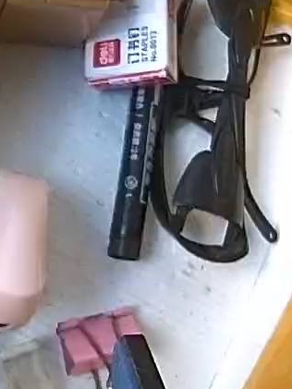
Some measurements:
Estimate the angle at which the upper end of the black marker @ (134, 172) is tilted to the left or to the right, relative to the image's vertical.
6 degrees to the right.
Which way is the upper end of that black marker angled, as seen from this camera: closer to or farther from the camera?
Farther from the camera.
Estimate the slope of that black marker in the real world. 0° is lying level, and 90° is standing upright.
3 degrees.
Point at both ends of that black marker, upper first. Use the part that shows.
(142, 85) and (124, 260)
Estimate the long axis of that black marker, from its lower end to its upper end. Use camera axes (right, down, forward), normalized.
[0.10, -0.97, 0.21]
